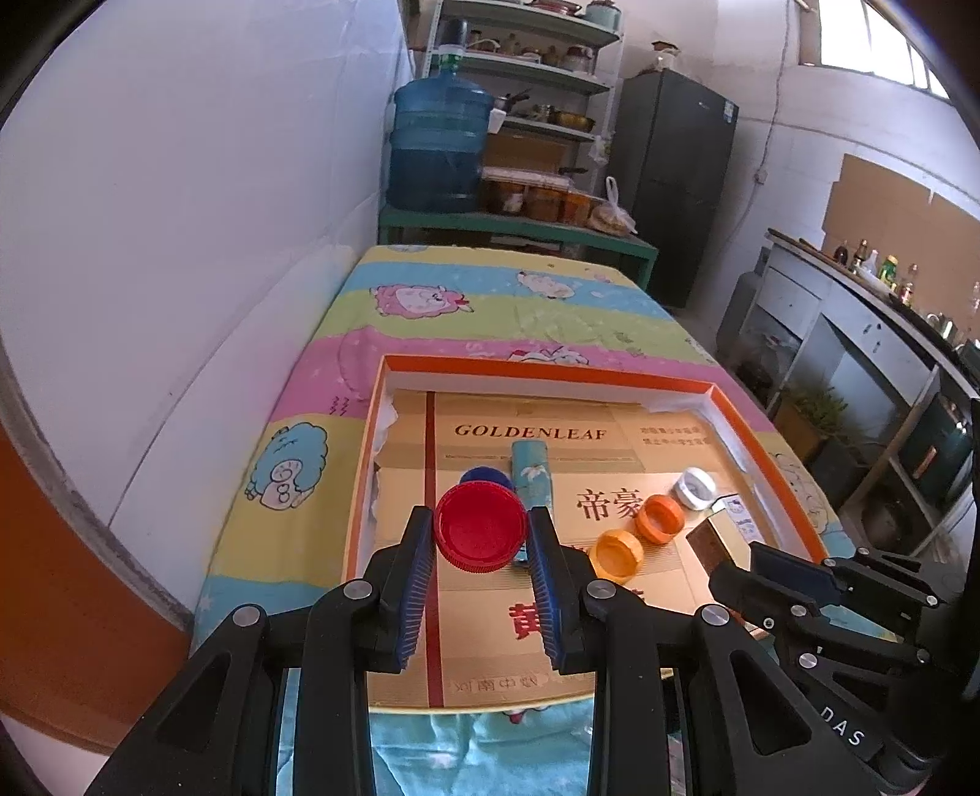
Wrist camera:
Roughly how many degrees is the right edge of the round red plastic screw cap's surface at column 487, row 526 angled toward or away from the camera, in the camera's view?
toward the camera by 1°

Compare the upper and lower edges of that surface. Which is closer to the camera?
the lower edge

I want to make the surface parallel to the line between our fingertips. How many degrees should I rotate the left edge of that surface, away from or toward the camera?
turn it toward the camera by 2°

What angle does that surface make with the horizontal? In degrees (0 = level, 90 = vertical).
26°

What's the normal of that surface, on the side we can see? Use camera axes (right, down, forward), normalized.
x=0.00, y=-0.49, z=-0.87

